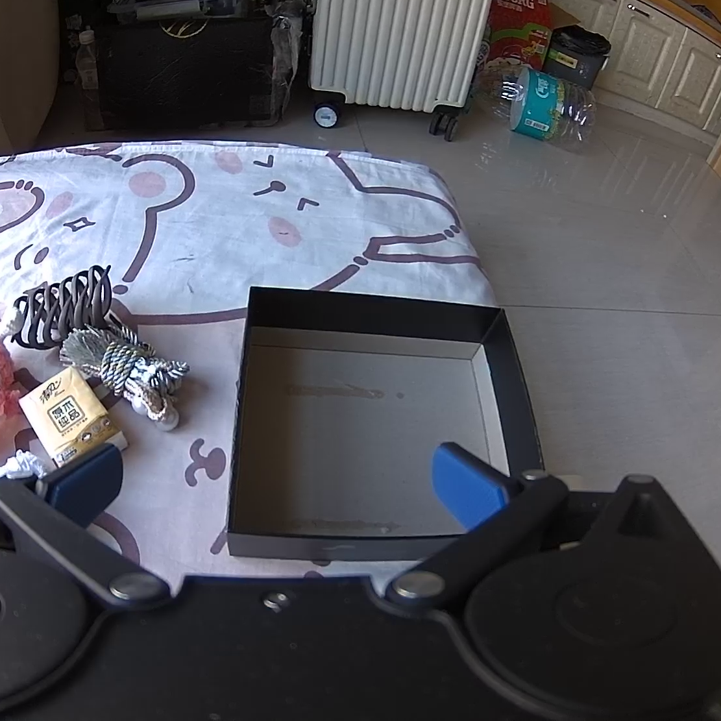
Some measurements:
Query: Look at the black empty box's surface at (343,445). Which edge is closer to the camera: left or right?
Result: left
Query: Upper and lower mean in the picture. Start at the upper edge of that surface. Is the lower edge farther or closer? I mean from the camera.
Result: closer
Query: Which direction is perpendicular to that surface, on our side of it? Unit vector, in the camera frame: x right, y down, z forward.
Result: (0.21, -0.54, -0.82)
